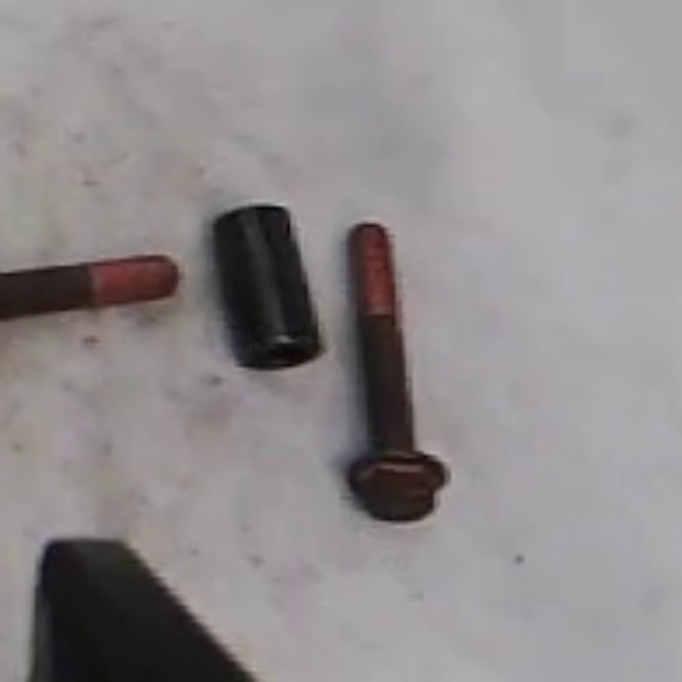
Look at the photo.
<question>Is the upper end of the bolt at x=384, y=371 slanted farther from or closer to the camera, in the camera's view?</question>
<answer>farther from the camera</answer>
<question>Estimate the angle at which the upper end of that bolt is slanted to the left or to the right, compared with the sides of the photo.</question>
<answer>to the left by 8 degrees</answer>
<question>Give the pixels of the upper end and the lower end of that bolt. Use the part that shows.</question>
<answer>x=365, y=224 and x=404, y=523</answer>
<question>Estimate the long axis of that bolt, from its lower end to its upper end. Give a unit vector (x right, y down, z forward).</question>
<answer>(-0.07, -0.83, 0.56)</answer>
